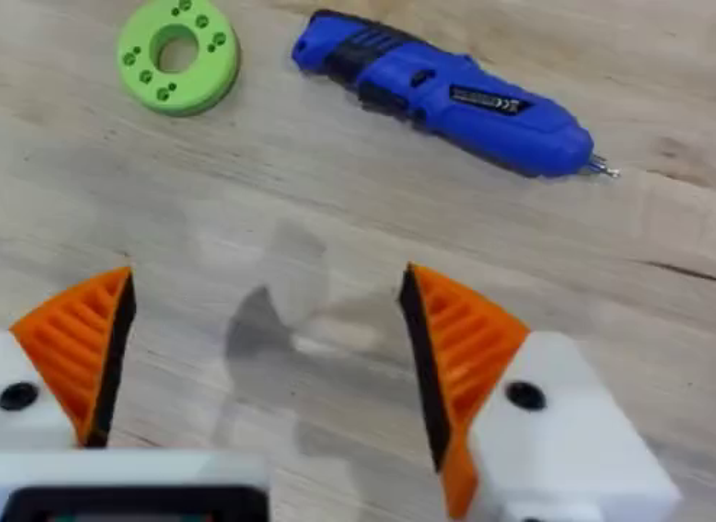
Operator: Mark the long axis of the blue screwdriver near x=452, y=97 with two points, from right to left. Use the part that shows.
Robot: x=615, y=179 and x=304, y=23
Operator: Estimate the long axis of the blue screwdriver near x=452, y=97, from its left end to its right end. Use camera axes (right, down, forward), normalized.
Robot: [0.86, 0.51, -0.01]
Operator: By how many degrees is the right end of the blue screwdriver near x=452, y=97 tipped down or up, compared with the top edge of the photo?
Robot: Down by 27 deg.
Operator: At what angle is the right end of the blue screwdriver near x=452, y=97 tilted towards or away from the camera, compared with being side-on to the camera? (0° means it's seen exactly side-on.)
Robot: Towards the camera by 1 deg.
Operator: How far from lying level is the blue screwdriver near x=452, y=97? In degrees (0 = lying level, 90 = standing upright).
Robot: 1 deg.
